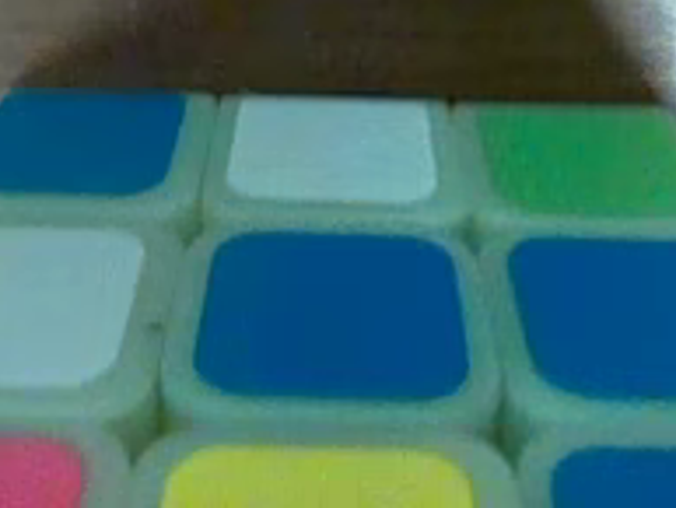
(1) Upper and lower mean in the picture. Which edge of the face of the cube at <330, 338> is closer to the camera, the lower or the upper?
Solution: Lower
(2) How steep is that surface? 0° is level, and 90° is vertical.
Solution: 89 degrees
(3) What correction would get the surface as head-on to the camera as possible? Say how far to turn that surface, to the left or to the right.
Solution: Turn it left by 1 degree
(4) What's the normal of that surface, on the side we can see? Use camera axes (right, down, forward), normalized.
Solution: x=0.02, y=-0.80, z=-0.60
